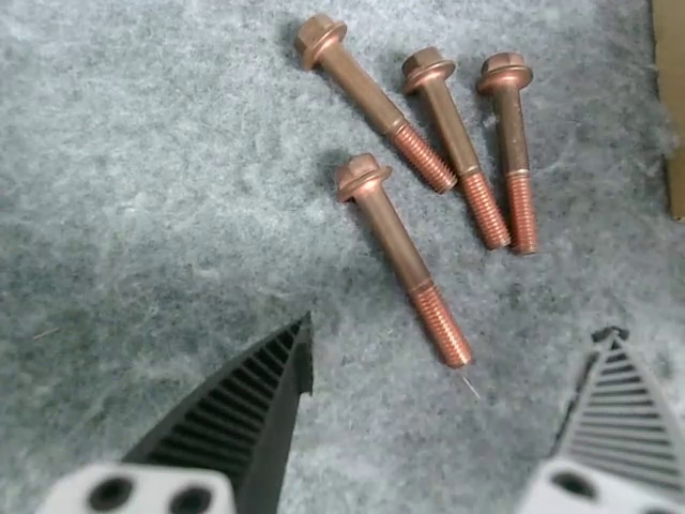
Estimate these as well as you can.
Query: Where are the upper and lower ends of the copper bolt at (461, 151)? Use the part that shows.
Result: (419, 51) and (501, 247)
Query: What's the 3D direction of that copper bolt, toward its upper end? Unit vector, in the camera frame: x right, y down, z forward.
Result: (-0.36, -0.93, 0.09)
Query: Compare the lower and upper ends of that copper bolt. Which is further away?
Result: Upper.
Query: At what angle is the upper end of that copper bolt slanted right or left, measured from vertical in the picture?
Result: Left by 23 degrees.
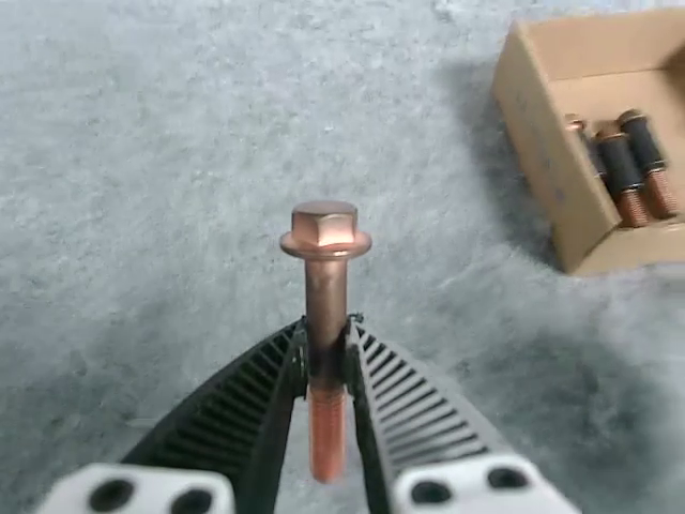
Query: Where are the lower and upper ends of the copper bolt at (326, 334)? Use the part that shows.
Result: (328, 482) and (325, 201)
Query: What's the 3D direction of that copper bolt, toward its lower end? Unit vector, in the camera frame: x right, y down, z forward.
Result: (0.00, 0.93, 0.37)
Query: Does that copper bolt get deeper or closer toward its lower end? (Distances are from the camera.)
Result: Deeper.
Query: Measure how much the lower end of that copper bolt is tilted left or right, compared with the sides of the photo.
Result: 0 degrees.
